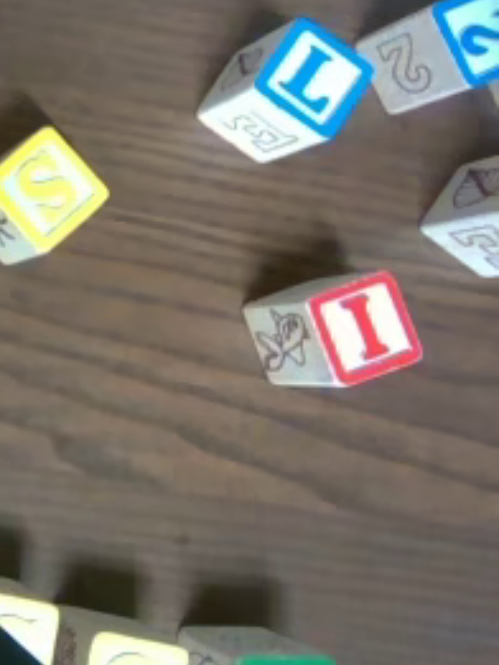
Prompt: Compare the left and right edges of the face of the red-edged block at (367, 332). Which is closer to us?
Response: Left.

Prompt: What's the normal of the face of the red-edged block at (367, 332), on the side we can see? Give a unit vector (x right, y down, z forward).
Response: (0.57, -0.05, -0.82)

